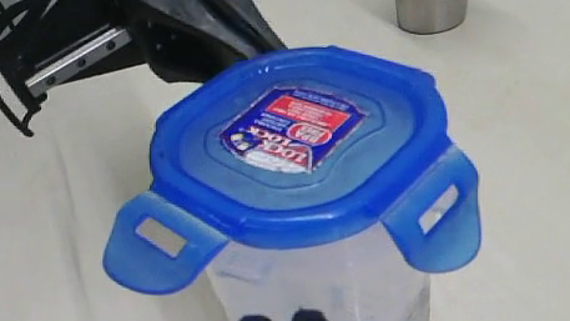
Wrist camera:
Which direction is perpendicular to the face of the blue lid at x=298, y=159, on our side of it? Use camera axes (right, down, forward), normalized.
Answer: (-0.11, -0.79, -0.60)
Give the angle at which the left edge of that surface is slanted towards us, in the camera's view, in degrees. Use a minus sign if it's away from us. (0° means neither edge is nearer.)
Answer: -9
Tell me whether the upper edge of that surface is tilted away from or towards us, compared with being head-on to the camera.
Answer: Away.
